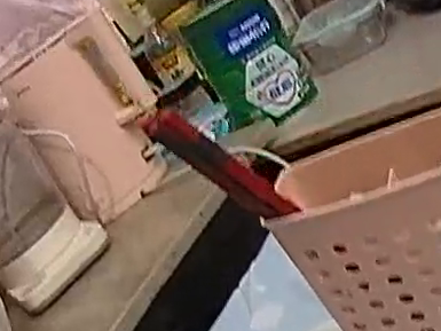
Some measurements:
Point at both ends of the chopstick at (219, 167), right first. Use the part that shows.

(291, 221) and (149, 112)

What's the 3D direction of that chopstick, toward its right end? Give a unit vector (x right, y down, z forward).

[0.77, 0.57, 0.28]

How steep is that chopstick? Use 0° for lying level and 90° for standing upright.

71 degrees

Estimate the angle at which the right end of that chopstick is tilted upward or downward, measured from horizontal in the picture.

37 degrees down

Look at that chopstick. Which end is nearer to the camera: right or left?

Left

